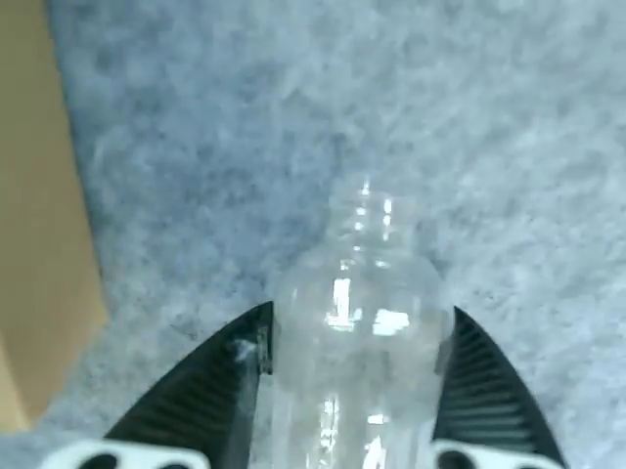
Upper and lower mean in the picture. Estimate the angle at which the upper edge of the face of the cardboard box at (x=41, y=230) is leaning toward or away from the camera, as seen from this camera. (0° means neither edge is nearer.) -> 1° away from the camera.
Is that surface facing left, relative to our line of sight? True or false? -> False.
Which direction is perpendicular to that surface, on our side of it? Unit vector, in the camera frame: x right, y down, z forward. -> (1.00, 0.00, 0.02)
